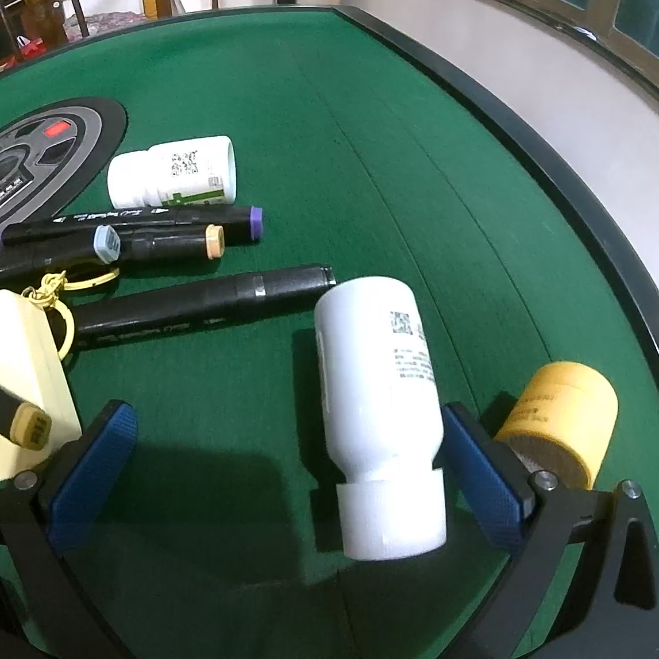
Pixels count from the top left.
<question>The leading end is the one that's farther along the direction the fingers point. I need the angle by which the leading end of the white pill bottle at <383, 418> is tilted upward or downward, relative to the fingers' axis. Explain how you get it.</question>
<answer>Ends: upper <361, 278>; lower <396, 558>
Axis, lower to upper (right, down, forward): [-0.11, -0.92, 0.37]
Fingers: [-0.12, -0.34, 0.93]
Result: 48 degrees up</answer>
